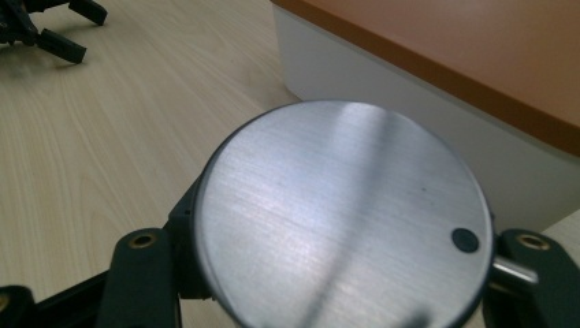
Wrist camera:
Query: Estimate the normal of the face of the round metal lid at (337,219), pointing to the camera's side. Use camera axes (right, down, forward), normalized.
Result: [0.03, -0.56, -0.83]
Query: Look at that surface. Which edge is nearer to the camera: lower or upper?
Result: The lower edge
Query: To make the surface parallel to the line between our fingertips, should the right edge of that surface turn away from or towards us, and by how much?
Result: Turn it towards us by 1°
